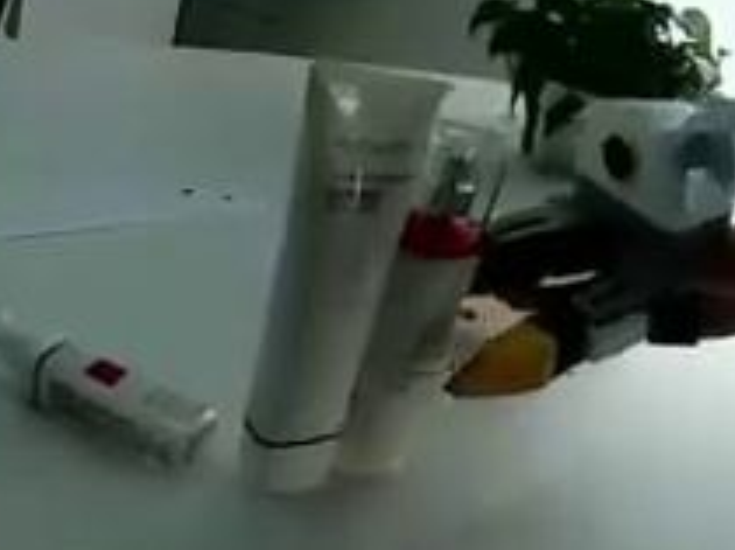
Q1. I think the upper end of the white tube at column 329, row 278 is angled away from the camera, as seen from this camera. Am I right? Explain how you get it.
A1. Ends: upper column 382, row 66; lower column 277, row 491
Axis, lower to upper (right, down, forward): (0.24, -0.89, -0.38)
Result: no

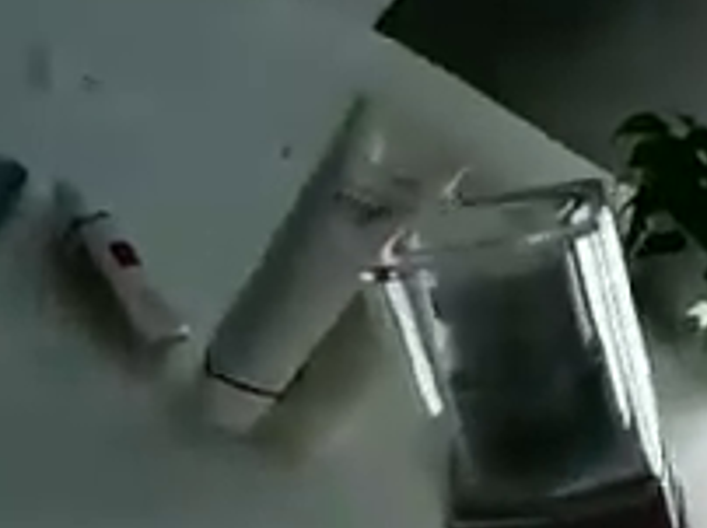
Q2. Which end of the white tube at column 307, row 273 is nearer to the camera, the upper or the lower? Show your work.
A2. Ends: lower column 217, row 422; upper column 406, row 129
Axis, upper to lower (right, down, forward): (-0.52, 0.74, 0.43)
Result: the upper end

